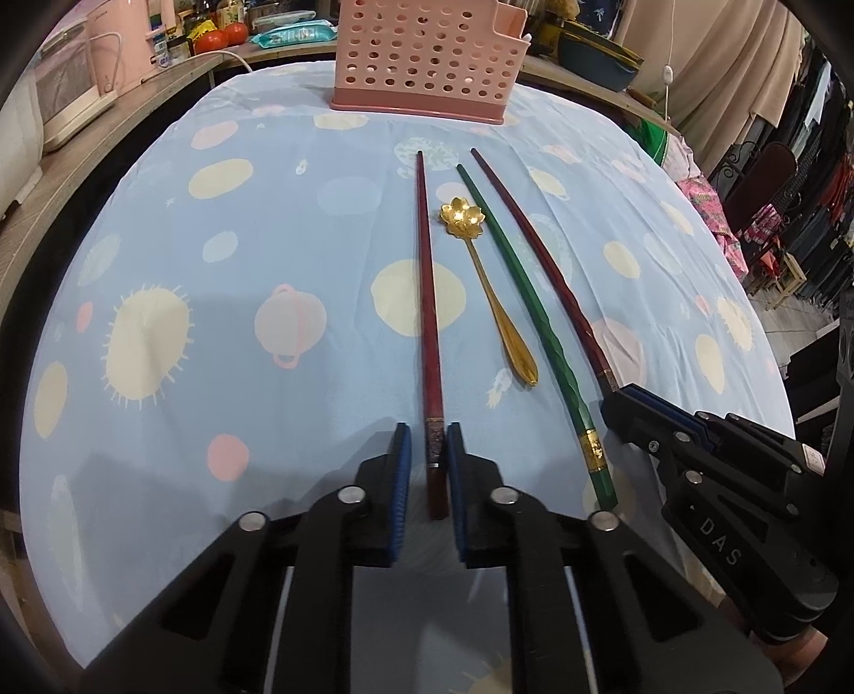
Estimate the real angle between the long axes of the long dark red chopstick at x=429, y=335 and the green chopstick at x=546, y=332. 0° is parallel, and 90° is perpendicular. 12 degrees
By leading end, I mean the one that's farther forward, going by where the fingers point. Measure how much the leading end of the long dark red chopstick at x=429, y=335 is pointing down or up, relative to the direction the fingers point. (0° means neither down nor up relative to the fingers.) 47 degrees up
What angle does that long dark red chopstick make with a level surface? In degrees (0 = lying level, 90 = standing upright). 0 degrees
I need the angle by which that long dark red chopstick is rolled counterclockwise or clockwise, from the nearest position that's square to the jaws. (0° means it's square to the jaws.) 3 degrees counterclockwise
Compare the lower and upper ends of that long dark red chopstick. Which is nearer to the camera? Lower
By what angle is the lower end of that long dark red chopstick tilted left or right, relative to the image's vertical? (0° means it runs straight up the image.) 3 degrees right
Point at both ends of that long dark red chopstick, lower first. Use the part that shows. x=438, y=519 and x=419, y=151
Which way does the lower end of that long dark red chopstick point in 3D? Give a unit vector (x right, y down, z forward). [0.04, 0.89, -0.46]
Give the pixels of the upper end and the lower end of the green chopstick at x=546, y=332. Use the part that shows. x=457, y=165 and x=610, y=510
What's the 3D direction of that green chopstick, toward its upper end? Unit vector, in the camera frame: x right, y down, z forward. [-0.25, -0.87, 0.42]
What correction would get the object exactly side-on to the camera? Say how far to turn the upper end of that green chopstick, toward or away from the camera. Turn it 28 degrees toward the camera
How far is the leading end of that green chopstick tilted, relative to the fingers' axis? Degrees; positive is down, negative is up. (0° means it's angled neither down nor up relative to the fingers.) -49
